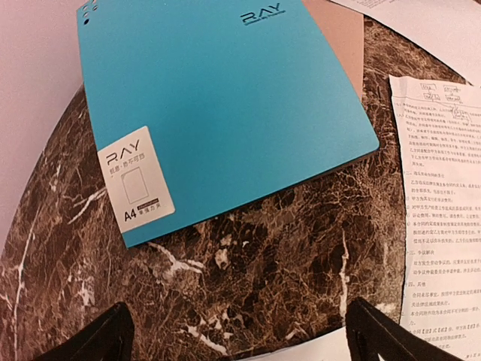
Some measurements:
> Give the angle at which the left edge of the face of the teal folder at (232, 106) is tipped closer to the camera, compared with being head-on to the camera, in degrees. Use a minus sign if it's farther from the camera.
-10
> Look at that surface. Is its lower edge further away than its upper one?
no
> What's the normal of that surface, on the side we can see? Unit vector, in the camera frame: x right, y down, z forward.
(-0.13, -0.07, -0.99)
